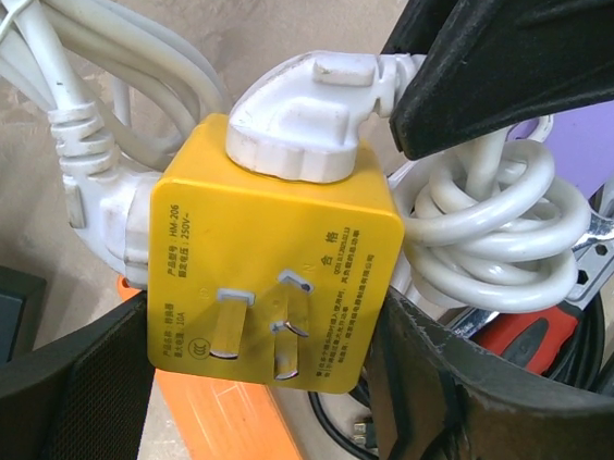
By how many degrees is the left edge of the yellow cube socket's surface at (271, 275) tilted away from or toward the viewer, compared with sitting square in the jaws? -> Away from the viewer by 1°.
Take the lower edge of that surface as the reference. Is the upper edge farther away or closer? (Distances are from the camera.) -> Closer.
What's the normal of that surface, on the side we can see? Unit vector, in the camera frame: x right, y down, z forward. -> [0.02, 0.48, -0.88]
